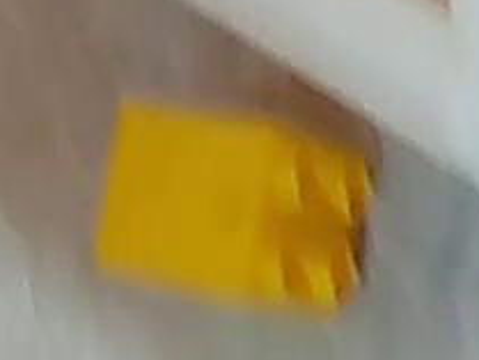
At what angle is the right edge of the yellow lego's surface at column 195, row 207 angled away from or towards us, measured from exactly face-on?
Towards by 40°
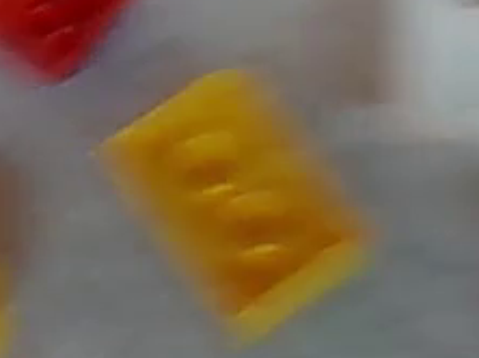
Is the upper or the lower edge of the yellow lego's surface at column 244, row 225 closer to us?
Lower
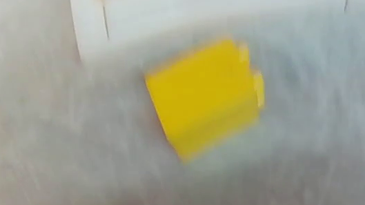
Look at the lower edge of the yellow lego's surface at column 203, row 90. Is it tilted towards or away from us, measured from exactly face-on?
Towards
